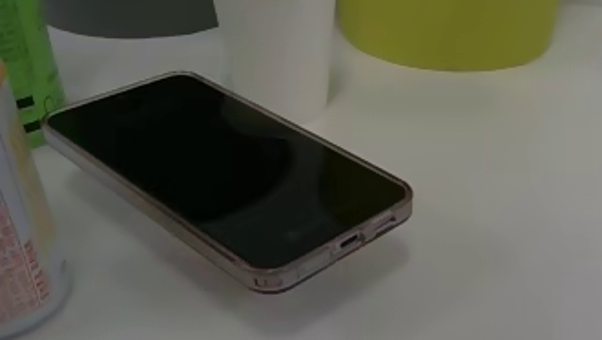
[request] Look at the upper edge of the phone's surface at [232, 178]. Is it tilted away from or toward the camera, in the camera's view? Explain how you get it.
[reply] Normal (right, down, forward): [-0.04, -0.86, -0.50]
Result: Away.
